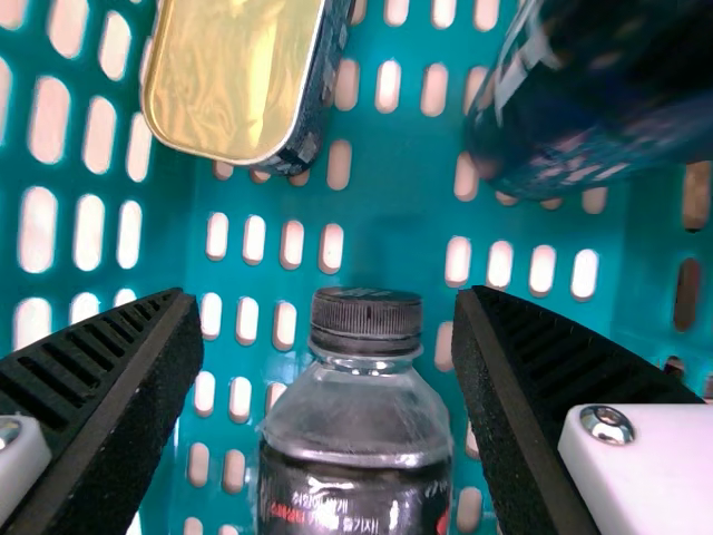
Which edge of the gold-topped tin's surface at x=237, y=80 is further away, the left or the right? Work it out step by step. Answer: Normal (right, down, forward): (-0.09, 0.05, -0.99)
Result: Left
